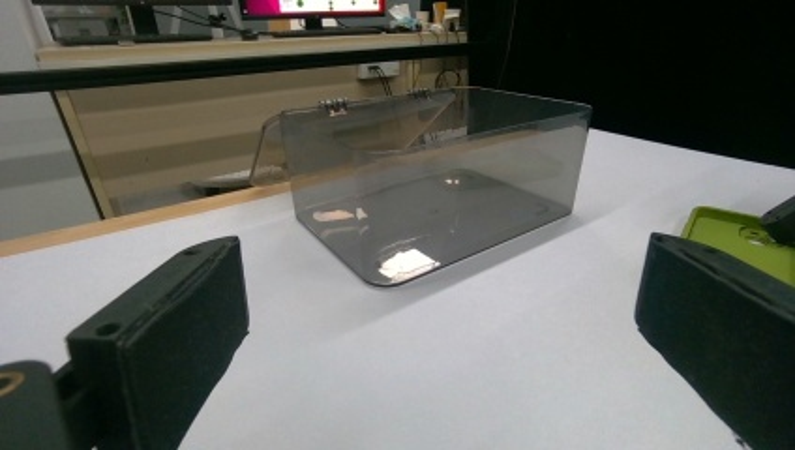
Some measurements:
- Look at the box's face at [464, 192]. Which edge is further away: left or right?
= right
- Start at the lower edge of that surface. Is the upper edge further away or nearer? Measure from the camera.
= nearer
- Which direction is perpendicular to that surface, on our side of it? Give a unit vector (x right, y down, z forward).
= [0.54, 0.38, -0.75]
